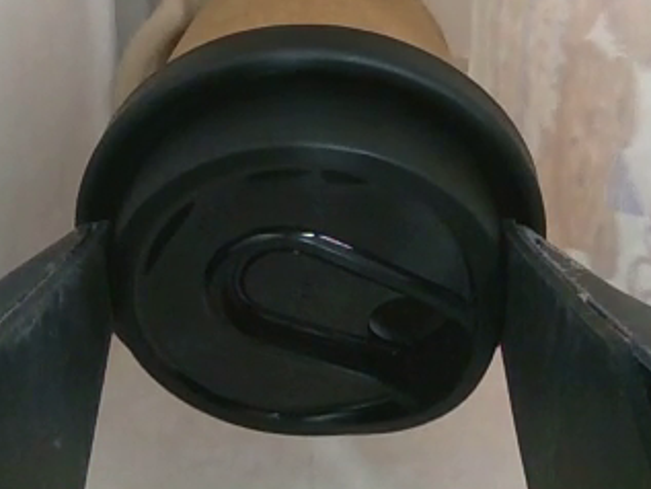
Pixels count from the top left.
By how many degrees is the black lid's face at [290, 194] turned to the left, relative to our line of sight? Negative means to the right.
6

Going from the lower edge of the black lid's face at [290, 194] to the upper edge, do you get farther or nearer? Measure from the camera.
nearer

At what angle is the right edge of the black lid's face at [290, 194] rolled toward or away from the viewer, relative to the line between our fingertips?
toward by 3 deg

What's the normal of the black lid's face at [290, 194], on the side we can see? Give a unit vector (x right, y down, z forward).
[-0.05, 0.65, -0.76]

